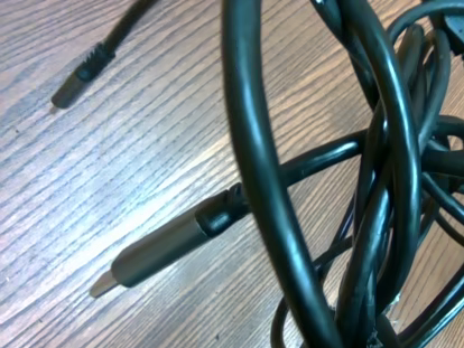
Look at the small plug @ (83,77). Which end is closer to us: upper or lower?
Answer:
the lower end
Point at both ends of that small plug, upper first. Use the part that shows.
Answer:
(108,48) and (56,106)
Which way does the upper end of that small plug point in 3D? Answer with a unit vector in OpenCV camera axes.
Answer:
(0.46, -0.83, 0.31)
